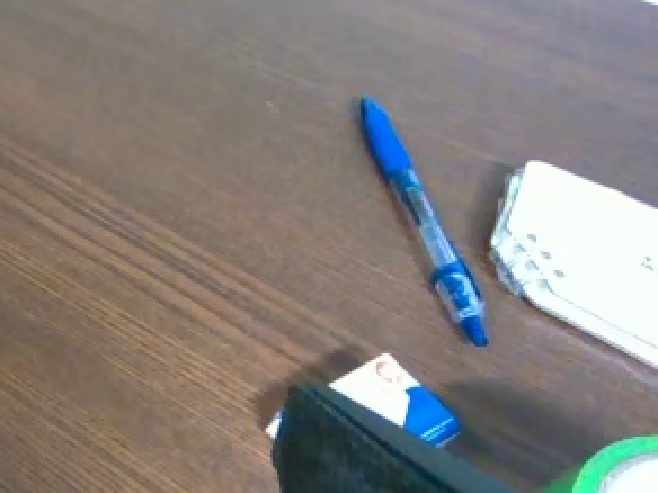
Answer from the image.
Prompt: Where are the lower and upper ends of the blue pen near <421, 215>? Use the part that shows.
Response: <484, 345> and <364, 97>

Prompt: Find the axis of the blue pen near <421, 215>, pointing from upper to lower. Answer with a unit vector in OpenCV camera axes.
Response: (0.22, 0.77, -0.60)

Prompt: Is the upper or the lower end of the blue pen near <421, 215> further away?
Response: The upper end.

